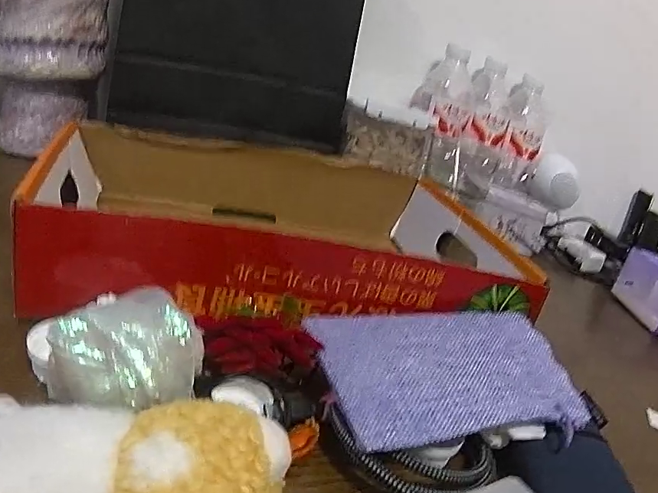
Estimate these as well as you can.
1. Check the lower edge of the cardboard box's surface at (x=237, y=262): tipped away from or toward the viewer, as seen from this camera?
Away.
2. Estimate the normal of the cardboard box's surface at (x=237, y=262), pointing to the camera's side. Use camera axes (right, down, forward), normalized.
x=0.25, y=0.42, z=-0.87
